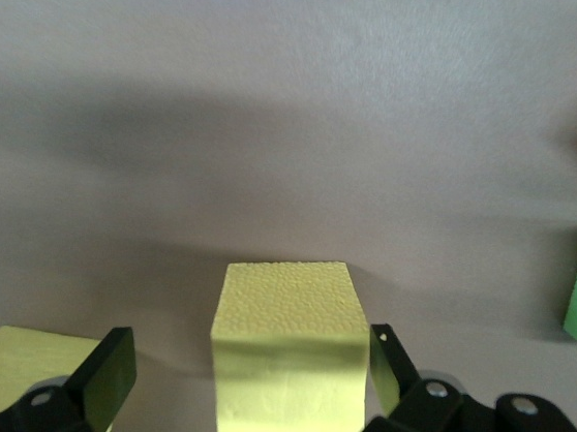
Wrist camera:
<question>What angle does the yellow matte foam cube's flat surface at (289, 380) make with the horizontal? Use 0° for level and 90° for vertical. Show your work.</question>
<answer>Normal (right, down, forward): (0.03, 0.29, -0.96)
Up: (0.01, 0.32, -0.95)
Result: 3°</answer>
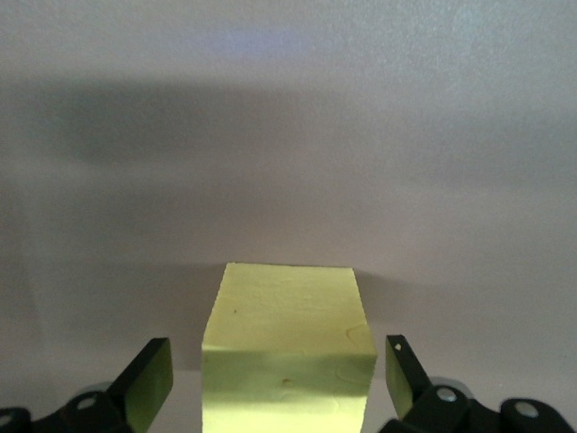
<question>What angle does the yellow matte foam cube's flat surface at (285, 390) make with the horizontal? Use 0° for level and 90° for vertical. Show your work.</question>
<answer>Normal (right, down, forward): (-0.03, 0.34, -0.94)
Up: (-0.03, 0.39, -0.92)
Result: 3°</answer>
